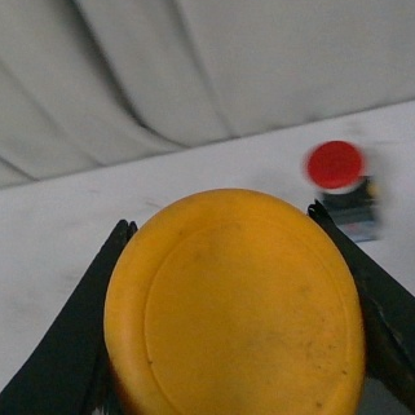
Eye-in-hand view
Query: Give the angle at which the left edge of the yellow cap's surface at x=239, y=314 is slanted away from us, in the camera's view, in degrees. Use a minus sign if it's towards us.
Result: -10
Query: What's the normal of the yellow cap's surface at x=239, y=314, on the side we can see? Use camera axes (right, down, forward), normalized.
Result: (0.12, -0.31, -0.94)
